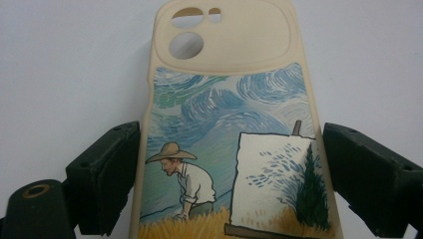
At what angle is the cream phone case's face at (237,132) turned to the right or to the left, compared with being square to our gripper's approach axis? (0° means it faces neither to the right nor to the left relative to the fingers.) 2 degrees to the left.
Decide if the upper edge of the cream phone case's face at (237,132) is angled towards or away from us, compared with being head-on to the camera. Away from us.
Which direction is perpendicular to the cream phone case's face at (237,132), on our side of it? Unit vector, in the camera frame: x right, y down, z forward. [-0.03, -0.38, -0.92]
